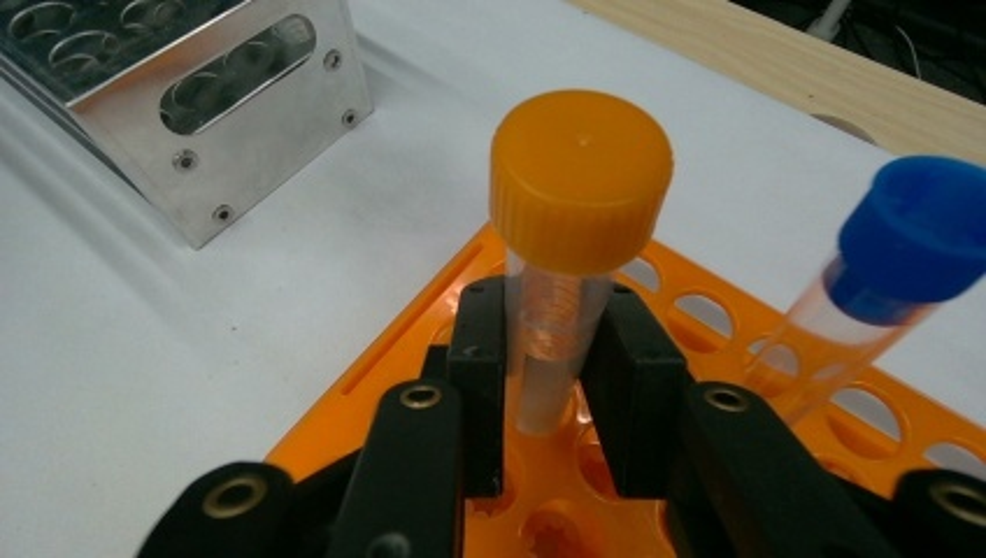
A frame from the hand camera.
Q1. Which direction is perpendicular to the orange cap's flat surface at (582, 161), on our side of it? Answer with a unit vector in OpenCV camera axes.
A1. x=-0.02, y=-0.53, z=-0.85

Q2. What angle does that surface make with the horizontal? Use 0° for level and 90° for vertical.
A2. 3°

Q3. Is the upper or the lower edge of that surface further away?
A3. the upper edge

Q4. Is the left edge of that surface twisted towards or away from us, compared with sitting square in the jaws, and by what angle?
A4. 2° away from us

